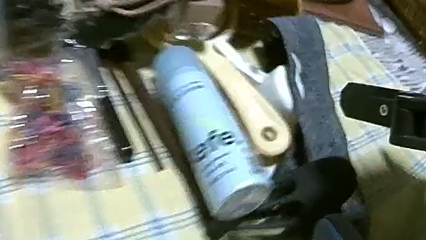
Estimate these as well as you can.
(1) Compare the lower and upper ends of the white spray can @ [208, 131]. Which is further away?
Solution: Upper
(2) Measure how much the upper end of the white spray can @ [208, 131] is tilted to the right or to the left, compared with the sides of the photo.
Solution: Left by 27 degrees
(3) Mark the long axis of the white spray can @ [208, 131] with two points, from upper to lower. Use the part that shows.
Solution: [164, 47] and [250, 215]
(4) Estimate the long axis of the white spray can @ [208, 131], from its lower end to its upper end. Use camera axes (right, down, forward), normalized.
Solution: x=-0.39, y=-0.72, z=0.58
